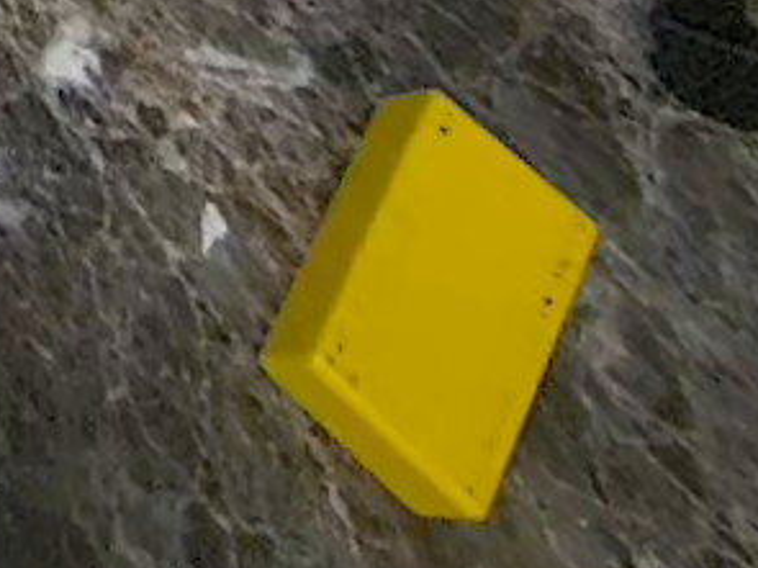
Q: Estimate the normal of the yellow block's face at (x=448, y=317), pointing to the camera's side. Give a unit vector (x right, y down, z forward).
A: [0.60, -0.16, -0.78]
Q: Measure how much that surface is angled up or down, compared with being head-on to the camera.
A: Up by 11°
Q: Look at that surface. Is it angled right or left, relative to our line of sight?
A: Right
